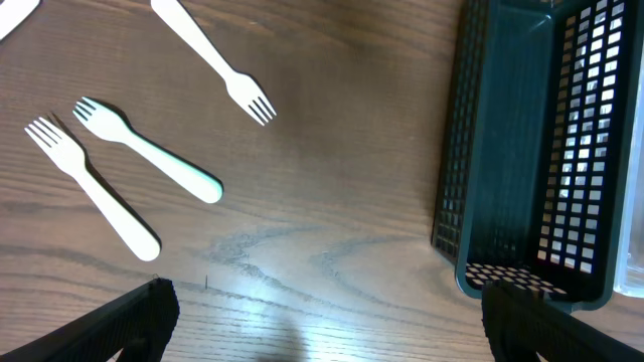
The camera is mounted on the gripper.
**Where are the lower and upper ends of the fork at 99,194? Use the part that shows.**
154,258 and 35,120

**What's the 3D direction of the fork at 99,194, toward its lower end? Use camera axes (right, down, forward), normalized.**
[0.63, 0.77, 0.04]

